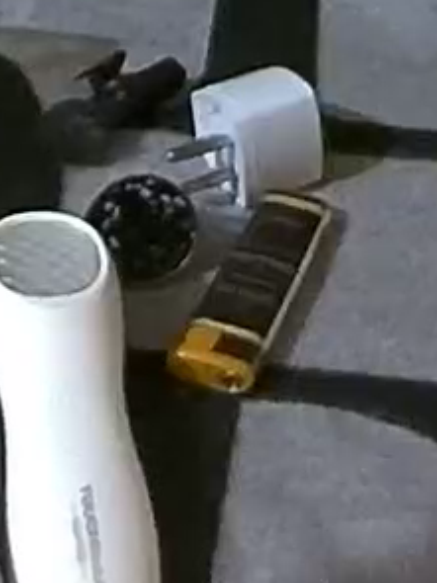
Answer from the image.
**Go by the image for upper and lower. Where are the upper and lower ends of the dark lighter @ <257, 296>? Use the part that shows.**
<313, 195> and <198, 394>

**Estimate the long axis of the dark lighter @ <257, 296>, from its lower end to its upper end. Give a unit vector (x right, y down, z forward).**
(0.38, -0.63, 0.68)

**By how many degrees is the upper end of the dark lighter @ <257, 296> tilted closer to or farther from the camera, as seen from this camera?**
Farther by 44°.

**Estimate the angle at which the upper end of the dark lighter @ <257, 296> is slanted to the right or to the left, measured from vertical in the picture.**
Right by 30°.

